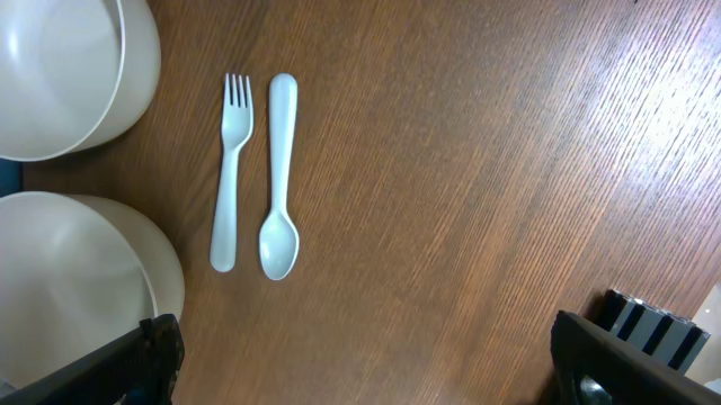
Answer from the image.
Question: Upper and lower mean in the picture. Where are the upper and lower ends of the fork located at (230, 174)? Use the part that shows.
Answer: (242, 76) and (218, 271)

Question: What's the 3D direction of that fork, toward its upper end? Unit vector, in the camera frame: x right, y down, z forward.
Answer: x=0.18, y=-0.97, z=-0.16

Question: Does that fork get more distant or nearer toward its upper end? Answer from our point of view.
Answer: Nearer.

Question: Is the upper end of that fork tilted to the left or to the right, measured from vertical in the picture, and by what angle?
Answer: 7° right.

